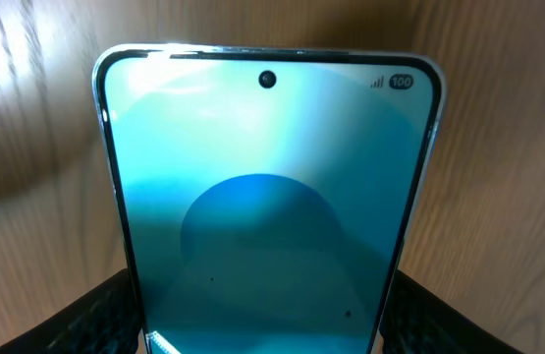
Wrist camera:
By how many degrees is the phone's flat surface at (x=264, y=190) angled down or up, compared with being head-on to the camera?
24° down
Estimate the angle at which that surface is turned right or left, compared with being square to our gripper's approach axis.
2° left
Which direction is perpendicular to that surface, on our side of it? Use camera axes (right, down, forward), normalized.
(0.01, 0.37, -0.93)
